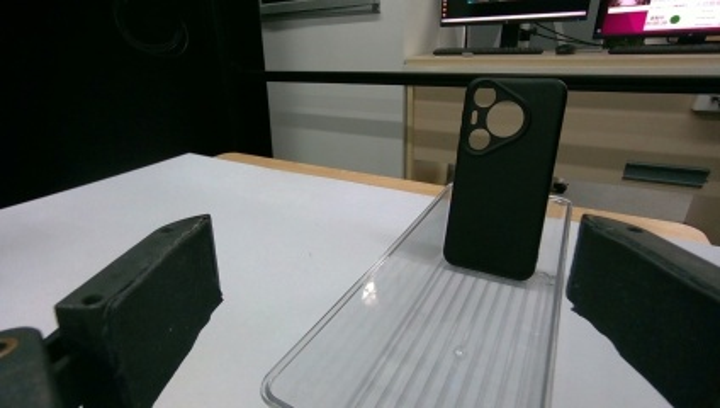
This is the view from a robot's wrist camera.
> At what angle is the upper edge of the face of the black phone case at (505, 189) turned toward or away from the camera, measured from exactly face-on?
Toward the camera by 5 degrees
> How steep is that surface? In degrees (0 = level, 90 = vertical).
75 degrees
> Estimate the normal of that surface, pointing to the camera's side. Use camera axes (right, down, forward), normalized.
(-0.45, 0.11, -0.89)
